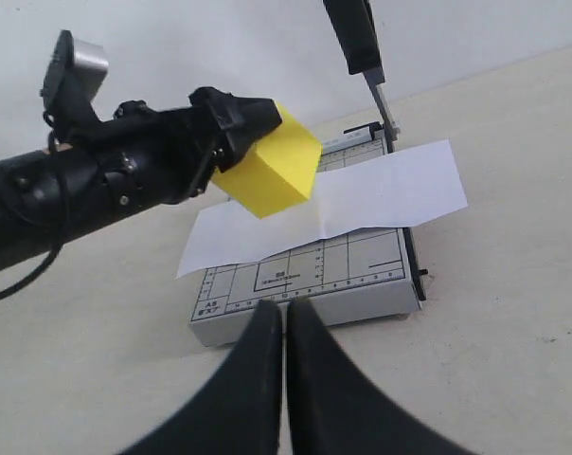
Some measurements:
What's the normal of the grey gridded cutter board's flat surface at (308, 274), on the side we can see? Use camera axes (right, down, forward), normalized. x=-0.38, y=-0.73, z=-0.57
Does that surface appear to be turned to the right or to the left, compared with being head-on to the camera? Left
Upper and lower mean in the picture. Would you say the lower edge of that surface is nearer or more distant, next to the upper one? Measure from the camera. Nearer
